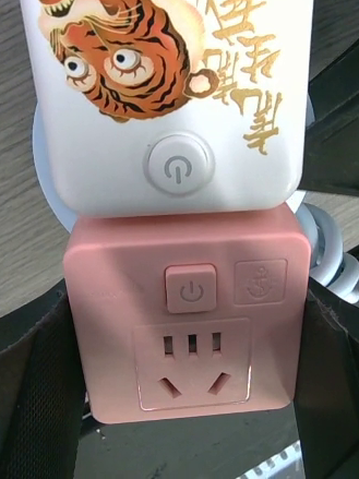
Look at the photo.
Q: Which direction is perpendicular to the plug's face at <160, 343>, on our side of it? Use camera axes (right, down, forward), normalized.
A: [0.02, 0.44, -0.90]
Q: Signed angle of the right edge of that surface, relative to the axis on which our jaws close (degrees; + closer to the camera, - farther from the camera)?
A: -4
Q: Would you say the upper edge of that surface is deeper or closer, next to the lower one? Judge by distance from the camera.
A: closer
